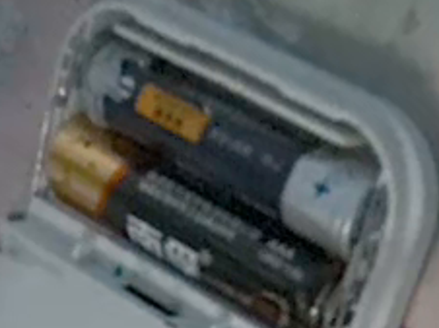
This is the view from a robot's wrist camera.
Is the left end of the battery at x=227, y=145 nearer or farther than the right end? farther
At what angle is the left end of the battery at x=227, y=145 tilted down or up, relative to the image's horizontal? 29° up
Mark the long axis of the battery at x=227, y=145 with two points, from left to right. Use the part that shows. x=86, y=68 and x=365, y=221
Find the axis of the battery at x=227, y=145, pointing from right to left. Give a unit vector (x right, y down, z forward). x=-0.78, y=-0.40, z=0.48
